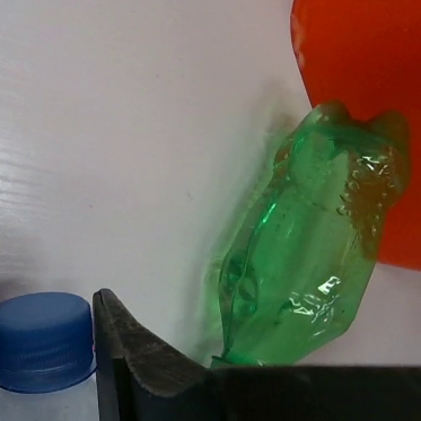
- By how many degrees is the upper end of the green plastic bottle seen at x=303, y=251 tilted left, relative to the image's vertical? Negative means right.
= -23
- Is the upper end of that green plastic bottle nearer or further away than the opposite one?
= Further away
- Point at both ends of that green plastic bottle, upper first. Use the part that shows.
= x=365, y=106 and x=246, y=382
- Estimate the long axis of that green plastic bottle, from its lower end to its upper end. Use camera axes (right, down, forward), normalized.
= (0.38, -0.86, 0.34)
